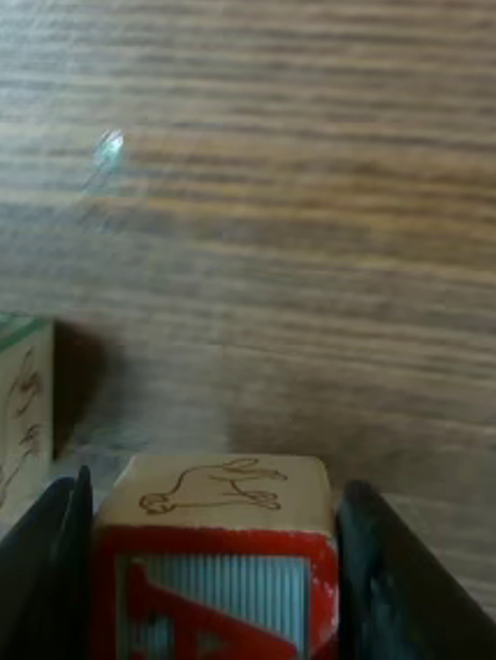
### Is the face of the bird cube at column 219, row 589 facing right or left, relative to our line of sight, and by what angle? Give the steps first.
Normal (right, down, forward): (-0.03, 0.10, -0.99)
Result: Left by 5 deg.

